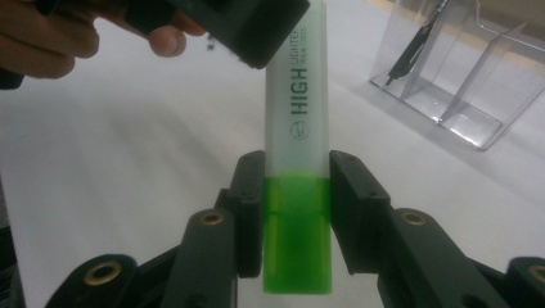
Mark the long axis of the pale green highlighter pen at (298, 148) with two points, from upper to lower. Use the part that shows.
(300, 1) and (296, 293)
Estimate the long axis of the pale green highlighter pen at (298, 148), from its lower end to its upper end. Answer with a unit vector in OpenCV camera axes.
[0.03, -0.98, 0.21]
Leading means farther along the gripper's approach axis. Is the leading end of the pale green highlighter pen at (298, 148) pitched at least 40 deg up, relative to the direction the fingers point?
Yes
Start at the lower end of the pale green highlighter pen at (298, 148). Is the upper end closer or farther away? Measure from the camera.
Farther away
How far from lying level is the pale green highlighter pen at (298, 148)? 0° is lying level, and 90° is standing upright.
29 deg
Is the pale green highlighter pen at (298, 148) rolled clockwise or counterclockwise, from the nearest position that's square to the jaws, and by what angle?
2 deg clockwise
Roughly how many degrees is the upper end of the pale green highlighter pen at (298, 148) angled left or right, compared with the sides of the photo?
1 deg right
